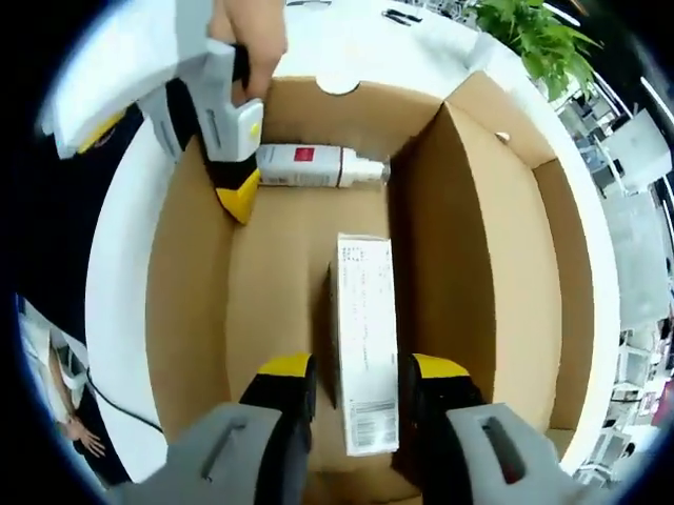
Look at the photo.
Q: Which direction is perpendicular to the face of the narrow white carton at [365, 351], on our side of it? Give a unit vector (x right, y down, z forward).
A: [0.11, -0.28, -0.95]
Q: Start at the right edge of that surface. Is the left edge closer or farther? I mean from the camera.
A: closer
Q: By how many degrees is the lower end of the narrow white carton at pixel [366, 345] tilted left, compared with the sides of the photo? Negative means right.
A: -3
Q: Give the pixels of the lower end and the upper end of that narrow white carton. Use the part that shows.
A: [371, 454] and [360, 232]
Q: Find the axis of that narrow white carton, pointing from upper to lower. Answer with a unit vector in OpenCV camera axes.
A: [0.03, 0.96, -0.28]
